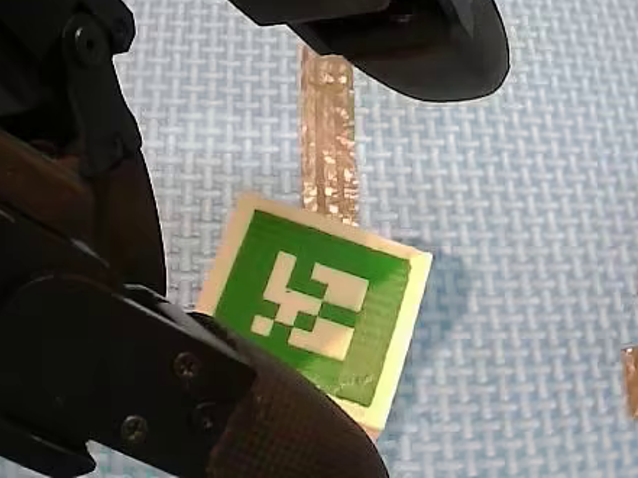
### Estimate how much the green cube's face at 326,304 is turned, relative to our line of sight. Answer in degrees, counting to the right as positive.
10

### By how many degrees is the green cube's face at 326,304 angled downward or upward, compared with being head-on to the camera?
Upward by 25°

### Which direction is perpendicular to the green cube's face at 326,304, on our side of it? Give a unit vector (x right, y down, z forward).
x=0.14, y=-0.48, z=-0.86

